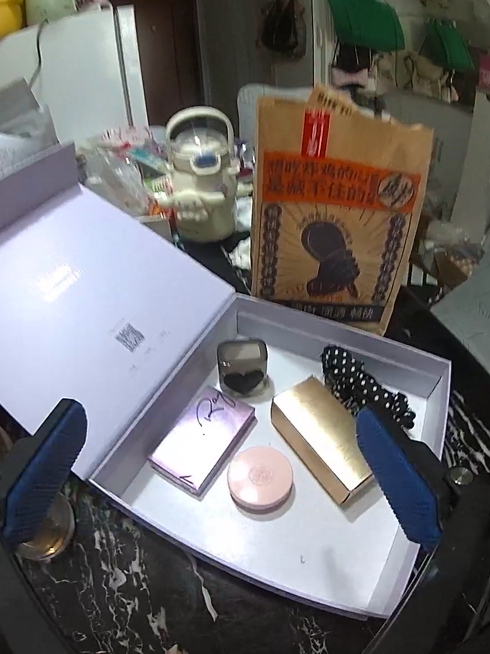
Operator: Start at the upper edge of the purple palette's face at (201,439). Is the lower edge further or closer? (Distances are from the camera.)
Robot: Closer
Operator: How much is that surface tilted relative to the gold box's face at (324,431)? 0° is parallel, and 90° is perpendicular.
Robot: 4 degrees
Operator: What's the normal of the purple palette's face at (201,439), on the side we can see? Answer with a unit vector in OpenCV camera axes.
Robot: [0.02, -0.69, -0.73]
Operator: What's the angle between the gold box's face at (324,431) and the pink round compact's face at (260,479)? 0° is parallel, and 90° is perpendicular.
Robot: 3 degrees
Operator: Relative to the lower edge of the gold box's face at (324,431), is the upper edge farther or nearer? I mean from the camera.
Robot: Farther
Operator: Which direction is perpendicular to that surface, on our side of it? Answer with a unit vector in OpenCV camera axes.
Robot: [-0.05, -0.68, -0.73]
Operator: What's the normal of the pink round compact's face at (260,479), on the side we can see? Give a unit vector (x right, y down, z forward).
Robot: [0.01, -0.68, -0.74]
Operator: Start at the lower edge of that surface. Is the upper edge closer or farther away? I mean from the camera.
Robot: Farther away
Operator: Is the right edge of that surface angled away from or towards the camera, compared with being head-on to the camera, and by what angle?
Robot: 3 degrees away
